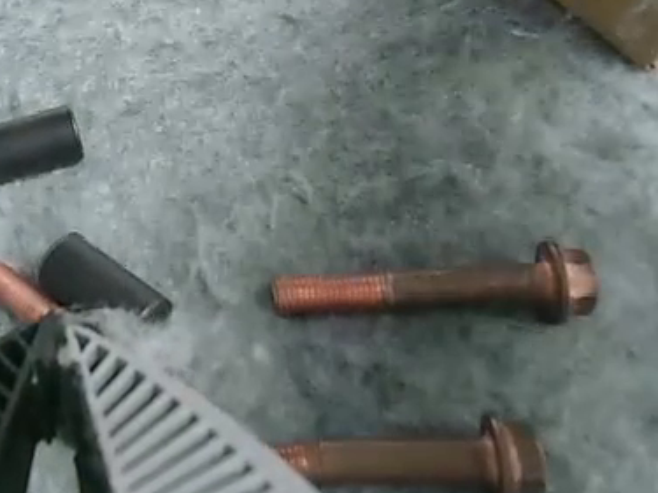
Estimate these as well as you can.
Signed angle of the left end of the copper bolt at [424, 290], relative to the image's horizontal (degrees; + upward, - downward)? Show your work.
Ends: left [272, 298]; right [597, 281]
Result: -3
